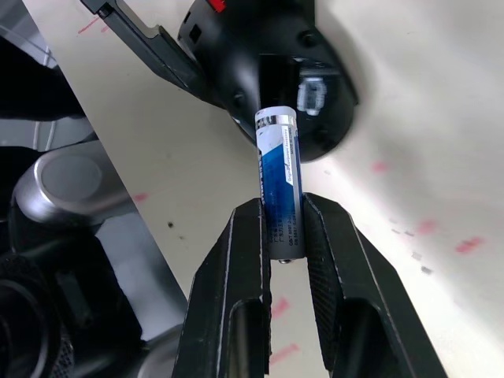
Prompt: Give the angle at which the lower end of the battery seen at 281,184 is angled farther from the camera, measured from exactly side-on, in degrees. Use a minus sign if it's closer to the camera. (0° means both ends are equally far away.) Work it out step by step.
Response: Ends: lower 287,261; upper 274,106
Axis, upper to lower (right, down, forward): [0.06, 0.98, -0.19]
Result: -12

